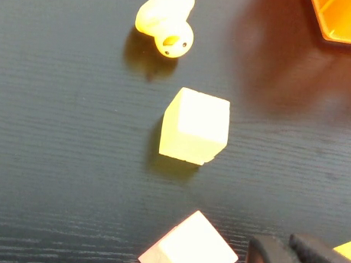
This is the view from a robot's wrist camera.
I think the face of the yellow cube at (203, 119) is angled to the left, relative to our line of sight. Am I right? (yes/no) no
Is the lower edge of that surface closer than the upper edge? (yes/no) yes
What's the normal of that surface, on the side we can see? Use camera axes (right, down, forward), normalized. (0.37, -0.50, -0.78)
